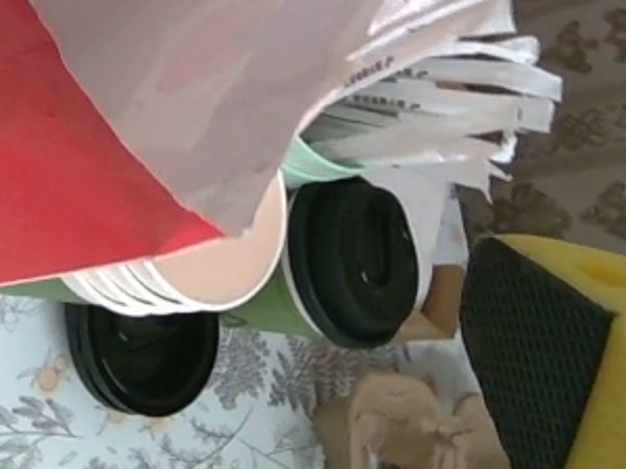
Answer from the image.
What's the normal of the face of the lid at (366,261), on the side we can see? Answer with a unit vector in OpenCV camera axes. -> x=0.79, y=-0.08, z=-0.61
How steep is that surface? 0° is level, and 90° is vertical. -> 3 deg
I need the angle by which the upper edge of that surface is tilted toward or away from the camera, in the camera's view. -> 6 deg away from the camera
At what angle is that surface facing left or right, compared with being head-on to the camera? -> 55 deg right
